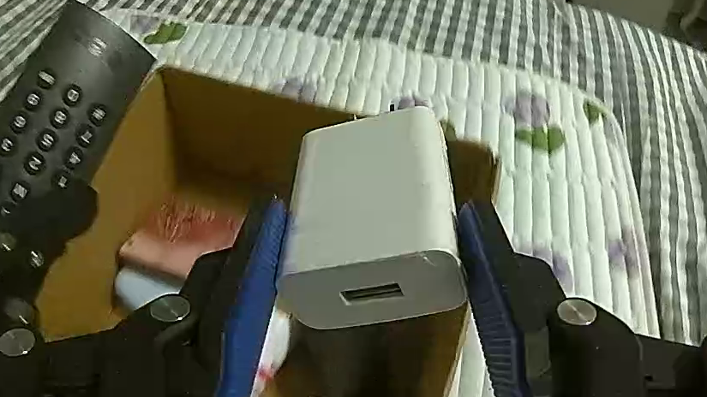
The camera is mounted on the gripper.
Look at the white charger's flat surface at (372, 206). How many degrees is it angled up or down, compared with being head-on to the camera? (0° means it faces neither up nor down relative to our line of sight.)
Up by 46 degrees
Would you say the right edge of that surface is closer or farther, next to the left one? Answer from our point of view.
Closer
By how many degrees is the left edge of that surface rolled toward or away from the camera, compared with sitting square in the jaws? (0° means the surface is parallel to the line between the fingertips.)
Away from the camera by 14 degrees
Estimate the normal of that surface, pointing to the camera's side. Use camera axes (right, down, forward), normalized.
[-0.25, -0.71, -0.66]
